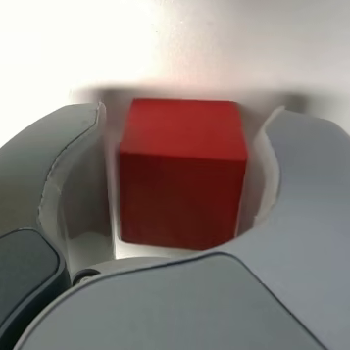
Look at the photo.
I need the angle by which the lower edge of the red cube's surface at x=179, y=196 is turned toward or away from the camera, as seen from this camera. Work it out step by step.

Normal (right, down, forward): x=-0.07, y=0.48, z=-0.88
Result: away by 32°

